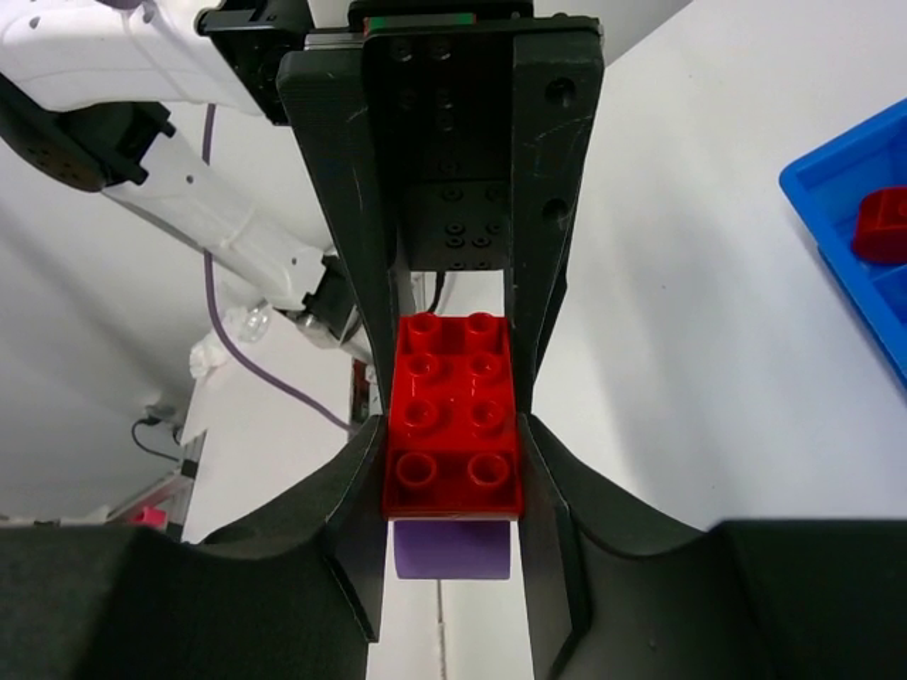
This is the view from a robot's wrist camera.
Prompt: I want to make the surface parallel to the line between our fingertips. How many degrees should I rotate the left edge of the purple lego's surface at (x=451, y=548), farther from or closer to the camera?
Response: Turn it 3 deg farther from the camera.

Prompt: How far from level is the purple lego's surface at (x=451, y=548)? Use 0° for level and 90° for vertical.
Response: 76 deg.

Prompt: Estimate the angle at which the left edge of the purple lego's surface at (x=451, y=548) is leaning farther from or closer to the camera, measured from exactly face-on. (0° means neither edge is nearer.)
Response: 4 deg closer.

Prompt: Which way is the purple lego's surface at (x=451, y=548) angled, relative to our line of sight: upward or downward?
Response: Down.

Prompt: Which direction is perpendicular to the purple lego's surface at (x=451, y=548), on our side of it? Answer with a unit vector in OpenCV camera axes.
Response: x=0.04, y=0.53, z=-0.85

